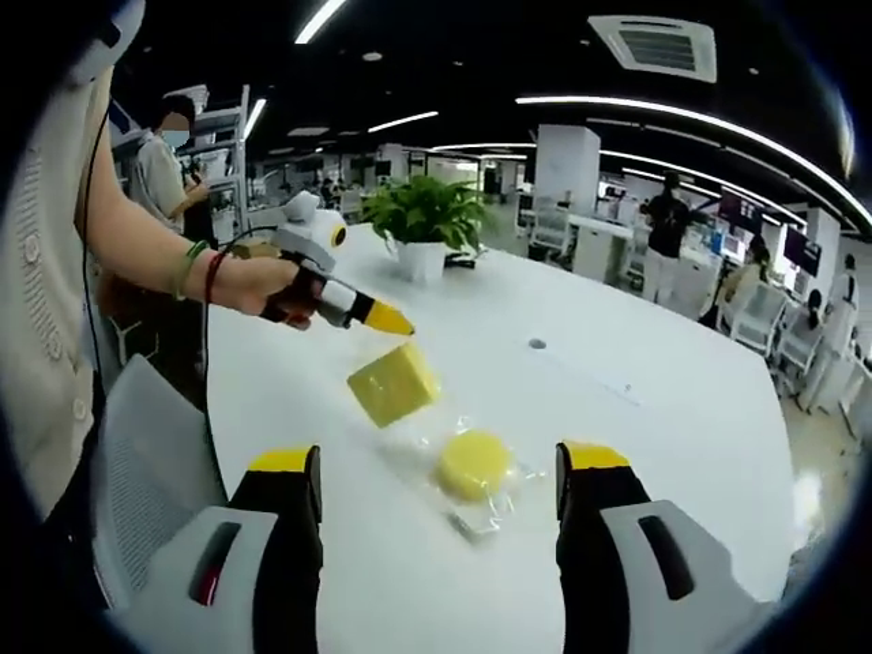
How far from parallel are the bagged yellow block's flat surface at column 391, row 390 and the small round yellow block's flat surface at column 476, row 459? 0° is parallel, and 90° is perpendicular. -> 72 degrees
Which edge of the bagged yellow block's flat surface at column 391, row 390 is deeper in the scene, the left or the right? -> Left
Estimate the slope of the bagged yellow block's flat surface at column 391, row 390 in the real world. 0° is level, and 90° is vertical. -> 76 degrees
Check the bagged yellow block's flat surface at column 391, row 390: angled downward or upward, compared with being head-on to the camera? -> Down
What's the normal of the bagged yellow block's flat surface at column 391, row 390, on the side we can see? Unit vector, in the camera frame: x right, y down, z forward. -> (-0.28, 0.23, -0.93)
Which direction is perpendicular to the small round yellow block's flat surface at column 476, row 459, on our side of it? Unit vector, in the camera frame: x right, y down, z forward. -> (-0.08, -0.85, -0.52)
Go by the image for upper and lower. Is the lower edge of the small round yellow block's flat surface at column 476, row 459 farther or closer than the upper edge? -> Closer
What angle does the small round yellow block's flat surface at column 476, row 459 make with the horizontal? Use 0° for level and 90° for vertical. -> 6 degrees
